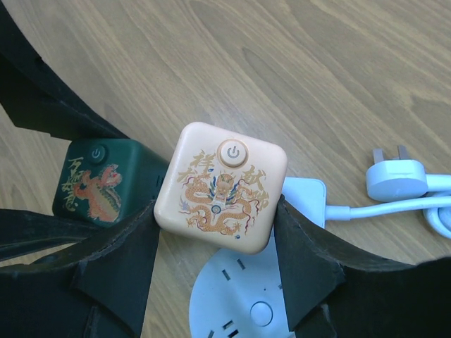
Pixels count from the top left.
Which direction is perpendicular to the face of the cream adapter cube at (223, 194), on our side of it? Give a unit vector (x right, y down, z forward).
[0.02, -0.25, -0.97]
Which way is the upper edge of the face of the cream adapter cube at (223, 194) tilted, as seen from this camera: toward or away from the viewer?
Away from the viewer
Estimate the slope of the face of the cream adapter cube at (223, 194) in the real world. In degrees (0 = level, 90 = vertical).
16 degrees
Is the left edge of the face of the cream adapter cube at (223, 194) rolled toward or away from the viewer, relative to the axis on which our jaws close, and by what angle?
2 degrees toward the viewer
